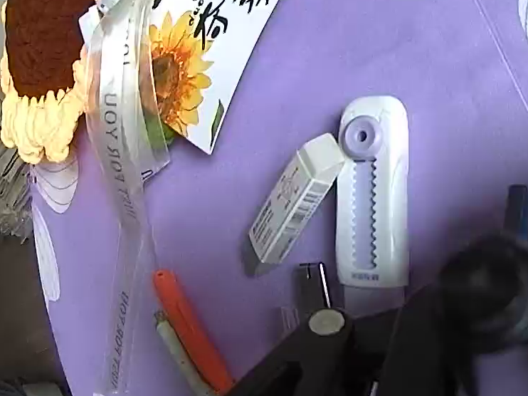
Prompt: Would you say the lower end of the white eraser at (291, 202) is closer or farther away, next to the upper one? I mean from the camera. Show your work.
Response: Ends: lower (252, 269); upper (334, 136)
Axis, upper to lower (right, down, forward): [-0.47, 0.72, 0.50]
Result: Farther away.

